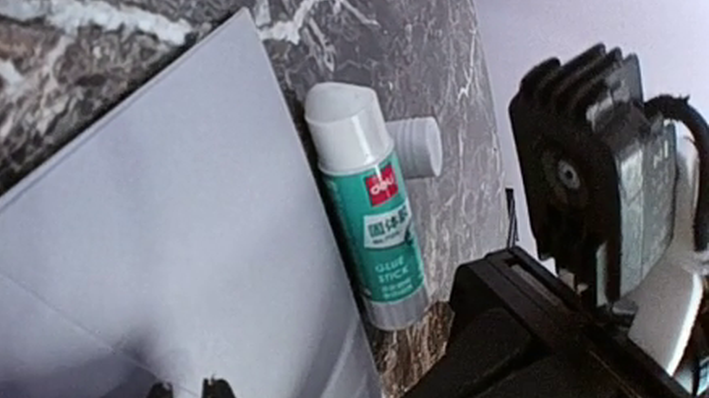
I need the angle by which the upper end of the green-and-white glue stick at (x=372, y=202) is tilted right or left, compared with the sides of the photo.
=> Left by 15 degrees
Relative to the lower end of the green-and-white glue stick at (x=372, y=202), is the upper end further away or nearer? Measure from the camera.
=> Nearer
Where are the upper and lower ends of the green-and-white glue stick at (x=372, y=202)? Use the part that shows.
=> (x=335, y=78) and (x=404, y=328)
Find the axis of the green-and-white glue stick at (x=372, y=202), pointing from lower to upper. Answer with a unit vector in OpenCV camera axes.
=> [-0.25, -0.82, -0.52]
